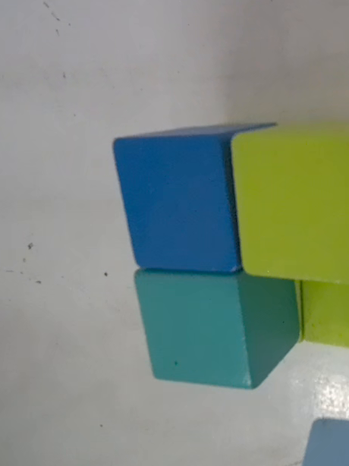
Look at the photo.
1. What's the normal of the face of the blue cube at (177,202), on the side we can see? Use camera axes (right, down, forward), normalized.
[-0.60, 0.26, -0.76]
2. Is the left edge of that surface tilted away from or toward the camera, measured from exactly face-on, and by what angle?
Away from the camera by 37 deg.
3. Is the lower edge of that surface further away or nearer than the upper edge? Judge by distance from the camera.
Further away.
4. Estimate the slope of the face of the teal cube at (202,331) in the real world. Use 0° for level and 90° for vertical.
1 deg.
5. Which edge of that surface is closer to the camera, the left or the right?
The right edge.
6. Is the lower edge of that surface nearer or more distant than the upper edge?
More distant.
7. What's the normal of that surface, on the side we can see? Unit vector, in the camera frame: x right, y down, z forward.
[-0.58, 0.27, -0.77]
